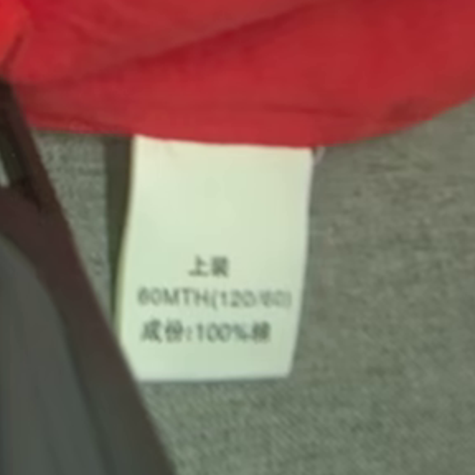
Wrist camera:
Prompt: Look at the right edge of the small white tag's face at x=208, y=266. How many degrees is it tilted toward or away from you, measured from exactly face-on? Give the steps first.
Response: Normal (right, down, forward): (0.55, 0.03, -0.83)
Result: 32 degrees away

